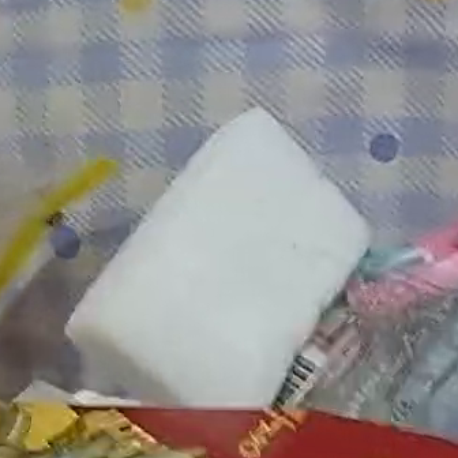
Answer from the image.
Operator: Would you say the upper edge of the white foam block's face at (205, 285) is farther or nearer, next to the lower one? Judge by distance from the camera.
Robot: Farther
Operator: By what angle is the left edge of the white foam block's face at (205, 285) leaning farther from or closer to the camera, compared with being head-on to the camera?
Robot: Closer to the camera by 9°
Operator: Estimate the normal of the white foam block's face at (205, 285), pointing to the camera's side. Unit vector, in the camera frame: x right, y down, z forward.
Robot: (0.18, -0.46, -0.87)
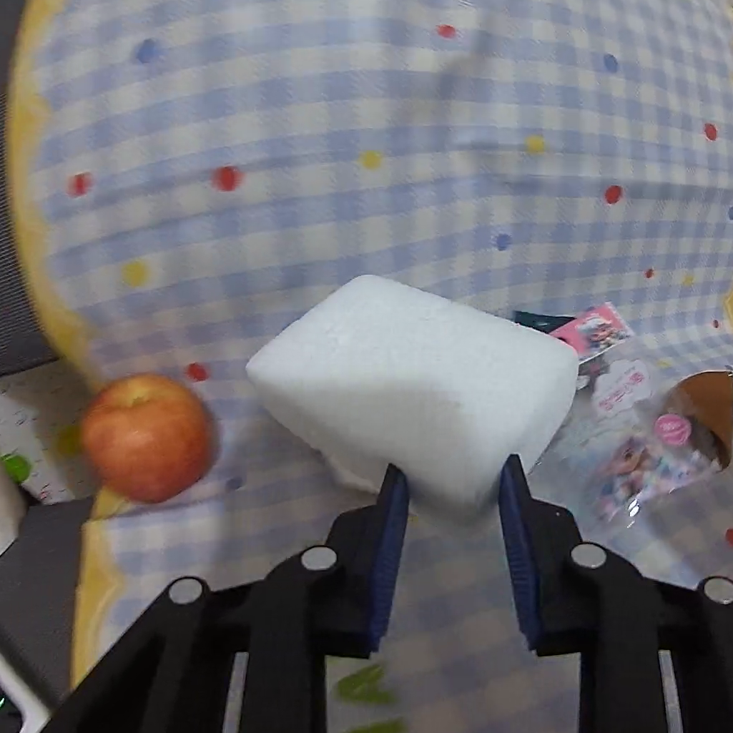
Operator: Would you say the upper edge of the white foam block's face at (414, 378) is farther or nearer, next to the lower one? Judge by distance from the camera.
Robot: Farther
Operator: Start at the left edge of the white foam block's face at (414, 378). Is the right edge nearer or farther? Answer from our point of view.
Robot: Nearer
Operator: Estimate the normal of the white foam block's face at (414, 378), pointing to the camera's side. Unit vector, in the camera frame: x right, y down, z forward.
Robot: (-0.22, -0.71, -0.67)
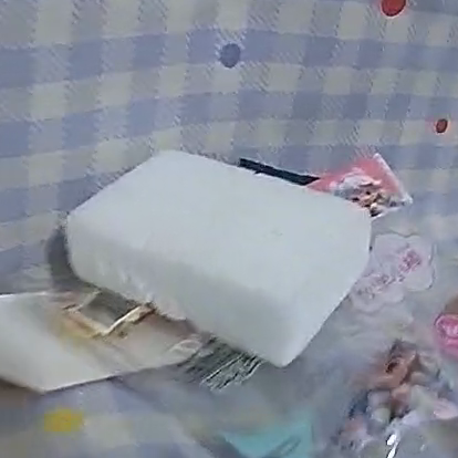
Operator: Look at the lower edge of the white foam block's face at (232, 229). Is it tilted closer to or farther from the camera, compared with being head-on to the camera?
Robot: Closer to the camera
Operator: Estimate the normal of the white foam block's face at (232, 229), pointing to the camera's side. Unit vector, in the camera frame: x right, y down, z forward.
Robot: (0.00, -0.70, -0.71)
